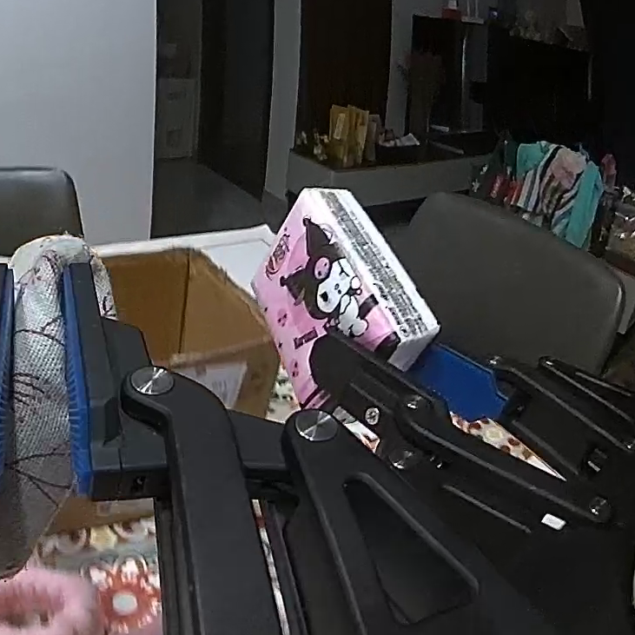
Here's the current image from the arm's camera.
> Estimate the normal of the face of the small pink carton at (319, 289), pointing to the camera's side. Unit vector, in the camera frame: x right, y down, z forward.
x=-0.68, y=-0.02, z=-0.73
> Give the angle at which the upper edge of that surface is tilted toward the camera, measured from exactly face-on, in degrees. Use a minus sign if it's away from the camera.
-4
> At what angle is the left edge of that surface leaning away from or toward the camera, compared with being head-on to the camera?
43 degrees away
